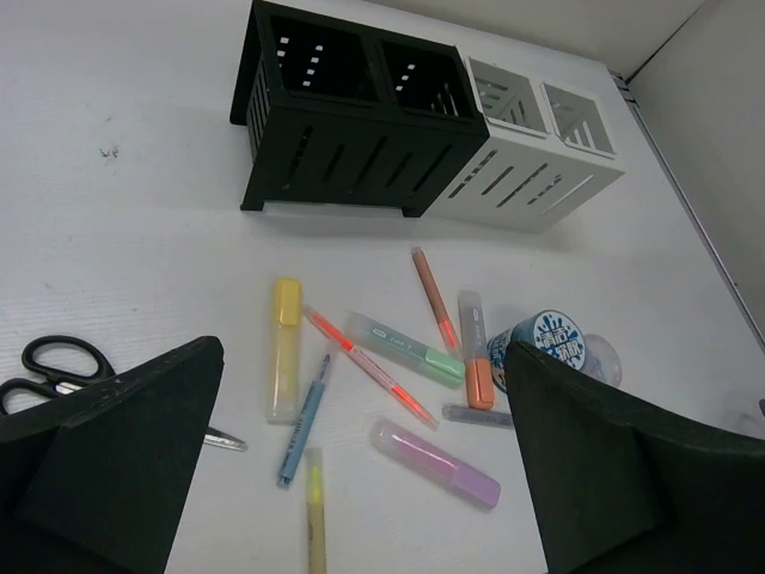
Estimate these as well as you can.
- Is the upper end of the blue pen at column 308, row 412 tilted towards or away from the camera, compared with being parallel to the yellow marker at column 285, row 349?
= away
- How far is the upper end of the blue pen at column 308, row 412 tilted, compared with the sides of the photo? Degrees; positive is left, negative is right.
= -20
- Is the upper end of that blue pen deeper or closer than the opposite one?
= deeper
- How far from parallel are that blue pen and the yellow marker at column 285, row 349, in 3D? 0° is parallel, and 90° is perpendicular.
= 23°
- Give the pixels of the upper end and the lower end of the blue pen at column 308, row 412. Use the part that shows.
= column 333, row 344 and column 282, row 485
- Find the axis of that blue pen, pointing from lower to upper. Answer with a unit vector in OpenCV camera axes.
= x=0.24, y=-0.77, z=0.59
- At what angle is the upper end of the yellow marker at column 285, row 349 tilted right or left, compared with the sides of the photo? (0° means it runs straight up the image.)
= 3° right
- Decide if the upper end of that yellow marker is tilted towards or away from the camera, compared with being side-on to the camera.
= away
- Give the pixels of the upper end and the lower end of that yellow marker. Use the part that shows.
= column 288, row 278 and column 281, row 422
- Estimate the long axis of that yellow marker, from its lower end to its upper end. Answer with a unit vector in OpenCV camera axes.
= x=-0.02, y=-0.93, z=0.36
